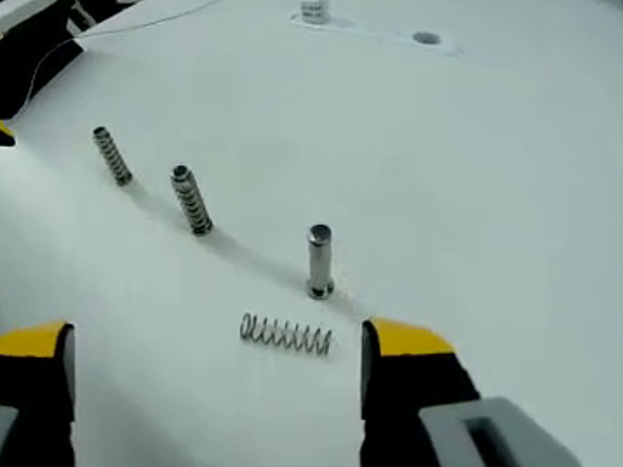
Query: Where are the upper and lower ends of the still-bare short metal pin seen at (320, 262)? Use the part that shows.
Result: (319, 225) and (320, 298)
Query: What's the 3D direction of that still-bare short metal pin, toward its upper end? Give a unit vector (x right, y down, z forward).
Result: x=-0.04, y=-0.60, z=-0.80
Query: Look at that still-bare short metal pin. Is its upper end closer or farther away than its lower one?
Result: Closer
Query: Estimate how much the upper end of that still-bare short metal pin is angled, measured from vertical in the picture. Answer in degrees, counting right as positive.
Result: -1
